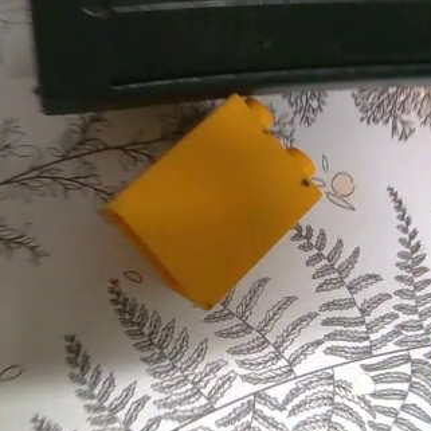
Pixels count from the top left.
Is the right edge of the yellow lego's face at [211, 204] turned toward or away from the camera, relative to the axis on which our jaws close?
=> Away.
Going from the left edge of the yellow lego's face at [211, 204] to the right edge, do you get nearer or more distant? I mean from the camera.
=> More distant.
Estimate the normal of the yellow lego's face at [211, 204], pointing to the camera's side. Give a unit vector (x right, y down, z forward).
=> x=0.29, y=-0.01, z=-0.96
